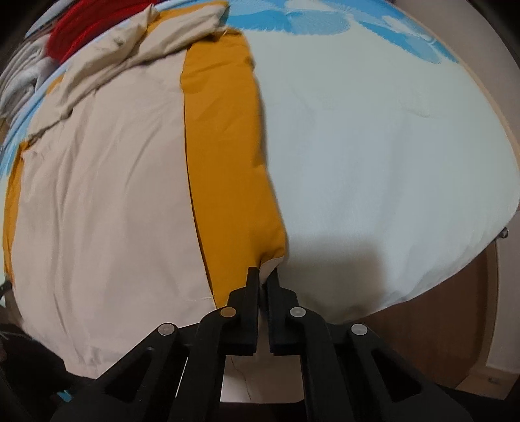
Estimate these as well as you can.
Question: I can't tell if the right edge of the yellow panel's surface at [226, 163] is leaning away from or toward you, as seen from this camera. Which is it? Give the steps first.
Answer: Normal (right, down, forward): (-0.13, -0.21, -0.97)
Result: Toward me.

